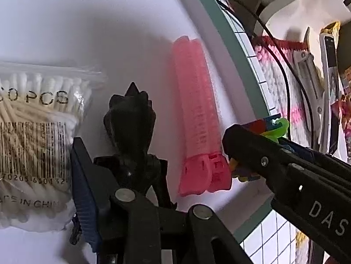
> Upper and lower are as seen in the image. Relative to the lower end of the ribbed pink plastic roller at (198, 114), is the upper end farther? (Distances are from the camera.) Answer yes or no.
Yes
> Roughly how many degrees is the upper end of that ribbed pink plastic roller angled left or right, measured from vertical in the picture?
Left by 8 deg
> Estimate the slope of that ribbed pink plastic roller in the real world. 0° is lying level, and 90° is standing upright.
1 deg
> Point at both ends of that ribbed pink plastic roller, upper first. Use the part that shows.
(183, 36) and (204, 193)
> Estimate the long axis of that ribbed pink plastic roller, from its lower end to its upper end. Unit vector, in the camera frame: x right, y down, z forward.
(-0.11, -0.96, 0.25)
